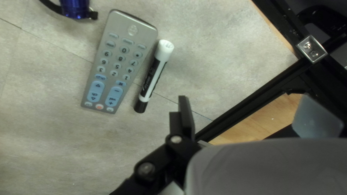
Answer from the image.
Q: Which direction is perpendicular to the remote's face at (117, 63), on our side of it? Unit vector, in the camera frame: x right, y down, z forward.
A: (0.05, 0.75, -0.66)
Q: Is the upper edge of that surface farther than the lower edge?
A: No.
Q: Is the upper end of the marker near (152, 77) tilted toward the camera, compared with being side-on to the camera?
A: Yes.
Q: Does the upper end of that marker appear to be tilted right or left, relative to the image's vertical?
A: Right.
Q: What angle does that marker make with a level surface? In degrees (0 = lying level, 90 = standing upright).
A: 1 degree.
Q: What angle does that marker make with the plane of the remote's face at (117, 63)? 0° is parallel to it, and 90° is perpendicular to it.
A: 2 degrees.
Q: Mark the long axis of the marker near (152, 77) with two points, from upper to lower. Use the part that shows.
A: (168, 40) and (137, 112)
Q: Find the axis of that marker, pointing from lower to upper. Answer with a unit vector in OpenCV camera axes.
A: (0.37, -0.66, -0.66)
